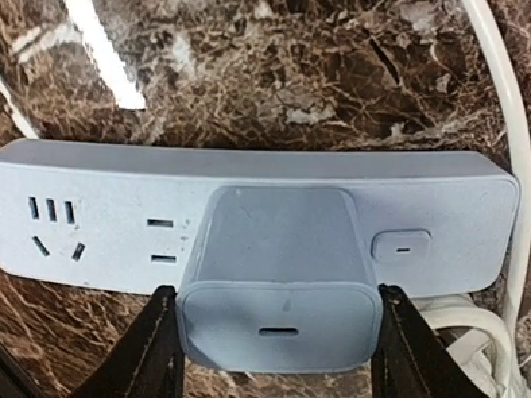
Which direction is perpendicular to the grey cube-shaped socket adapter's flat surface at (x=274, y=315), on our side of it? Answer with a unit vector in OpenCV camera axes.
[-0.04, 0.45, -0.89]

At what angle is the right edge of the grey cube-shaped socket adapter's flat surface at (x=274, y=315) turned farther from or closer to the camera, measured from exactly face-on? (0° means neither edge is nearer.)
2° closer to the camera.

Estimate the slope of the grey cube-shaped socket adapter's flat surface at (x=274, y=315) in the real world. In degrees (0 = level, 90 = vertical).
2°.

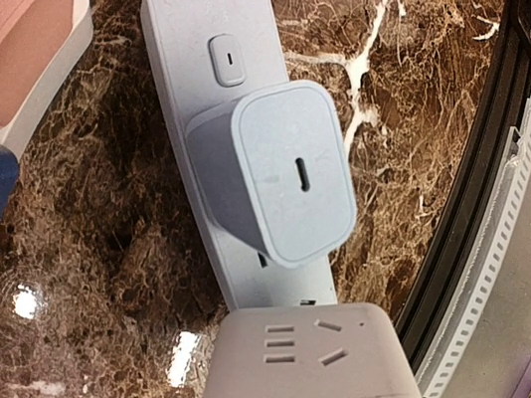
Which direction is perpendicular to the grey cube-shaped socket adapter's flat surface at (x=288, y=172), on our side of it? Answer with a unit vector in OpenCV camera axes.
[0.41, 0.10, -0.91]

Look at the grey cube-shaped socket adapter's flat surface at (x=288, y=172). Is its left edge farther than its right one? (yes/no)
No.

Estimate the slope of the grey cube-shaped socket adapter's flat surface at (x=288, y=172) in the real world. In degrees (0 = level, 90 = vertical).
2°.

